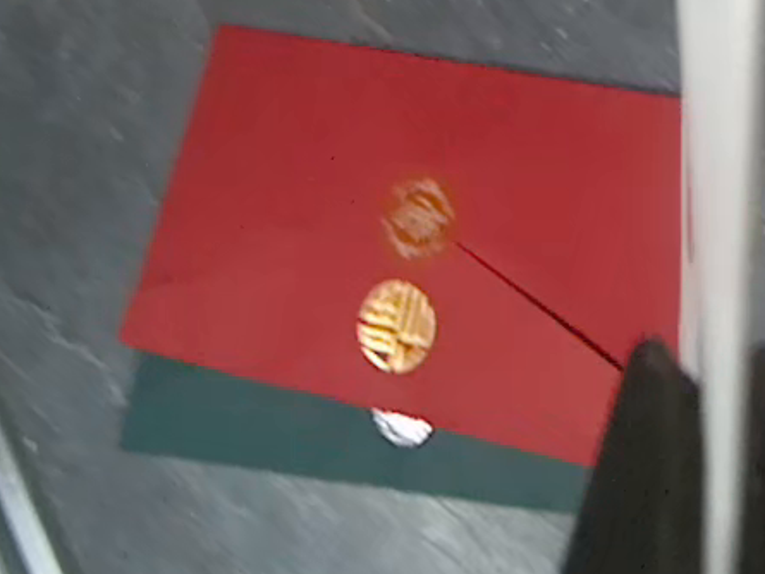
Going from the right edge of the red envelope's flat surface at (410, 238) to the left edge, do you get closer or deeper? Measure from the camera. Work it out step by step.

Normal (right, down, forward): (-0.46, -0.02, -0.89)
Result: deeper

